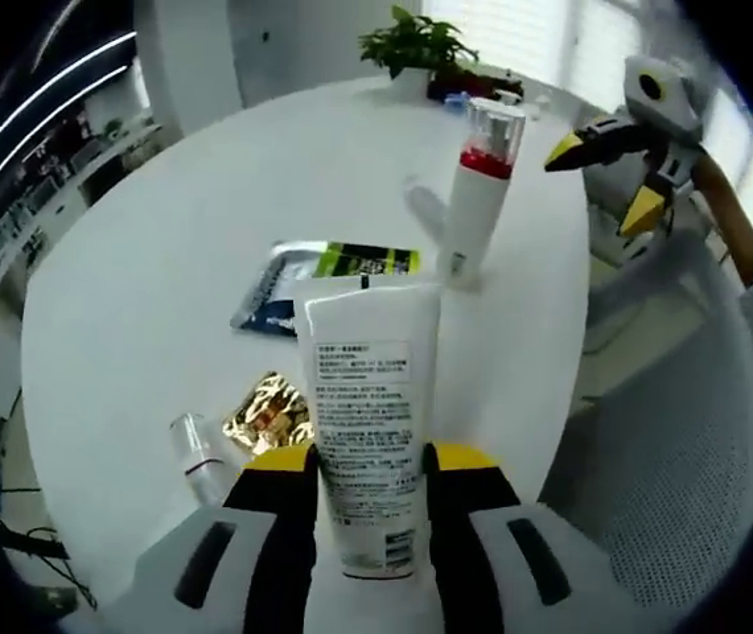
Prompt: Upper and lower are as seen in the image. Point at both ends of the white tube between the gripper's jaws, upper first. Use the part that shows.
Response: [367, 276] and [377, 579]

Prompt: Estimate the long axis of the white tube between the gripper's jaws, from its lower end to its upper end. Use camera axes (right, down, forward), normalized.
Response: x=-0.04, y=-1.00, z=-0.09

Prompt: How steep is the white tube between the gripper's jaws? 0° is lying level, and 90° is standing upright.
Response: 39°.

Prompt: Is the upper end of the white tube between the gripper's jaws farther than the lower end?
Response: No.

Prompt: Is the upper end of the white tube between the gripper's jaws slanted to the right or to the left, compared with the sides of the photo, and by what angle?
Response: Left by 2°.

